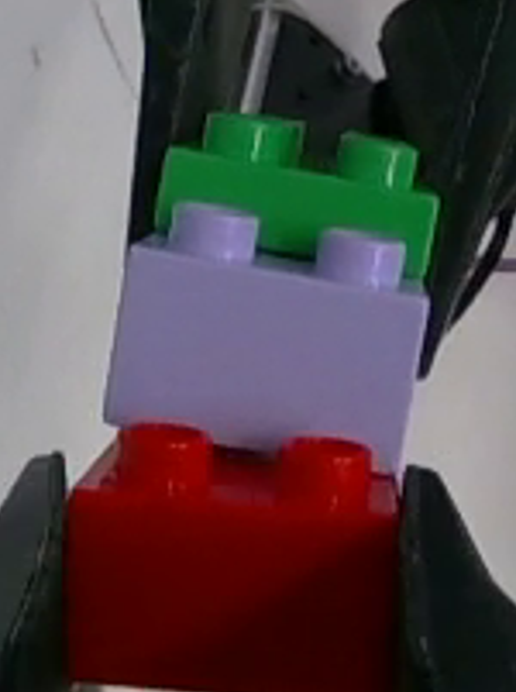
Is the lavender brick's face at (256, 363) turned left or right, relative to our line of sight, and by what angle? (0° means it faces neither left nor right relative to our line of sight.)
2° left.
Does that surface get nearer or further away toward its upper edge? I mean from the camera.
Nearer.
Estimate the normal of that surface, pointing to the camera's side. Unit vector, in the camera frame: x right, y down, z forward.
(-0.04, 0.28, -0.96)
